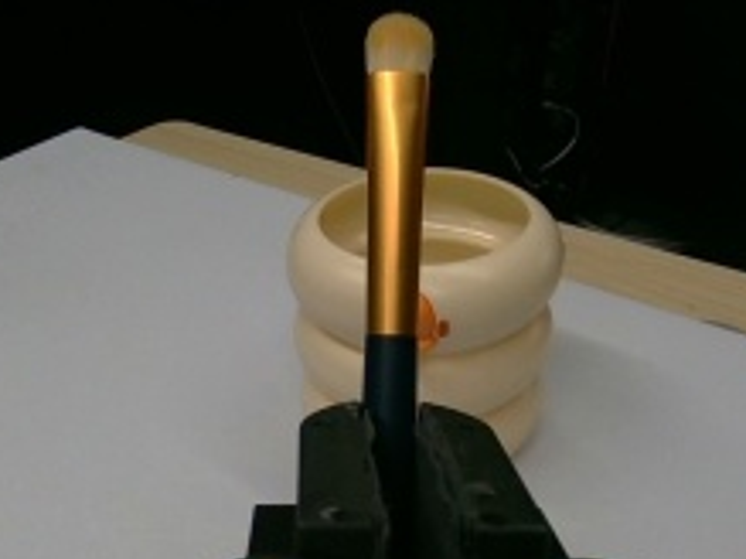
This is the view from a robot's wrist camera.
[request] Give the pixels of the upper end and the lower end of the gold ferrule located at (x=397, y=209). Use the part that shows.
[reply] (x=402, y=73) and (x=392, y=335)
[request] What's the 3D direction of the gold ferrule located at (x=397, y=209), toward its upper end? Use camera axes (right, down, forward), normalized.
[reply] (0.03, -1.00, 0.02)
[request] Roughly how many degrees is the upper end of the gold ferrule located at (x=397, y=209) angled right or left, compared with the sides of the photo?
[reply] 2° right.
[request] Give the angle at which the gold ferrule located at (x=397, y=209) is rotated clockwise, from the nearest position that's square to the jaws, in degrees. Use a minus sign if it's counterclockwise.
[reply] 1
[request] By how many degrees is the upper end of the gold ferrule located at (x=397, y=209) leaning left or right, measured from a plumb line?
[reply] 4° right.
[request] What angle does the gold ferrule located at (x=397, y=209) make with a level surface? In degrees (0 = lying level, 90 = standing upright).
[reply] 57°.
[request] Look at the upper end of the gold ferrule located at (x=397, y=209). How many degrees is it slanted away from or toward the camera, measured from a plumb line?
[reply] 33° away from the camera.
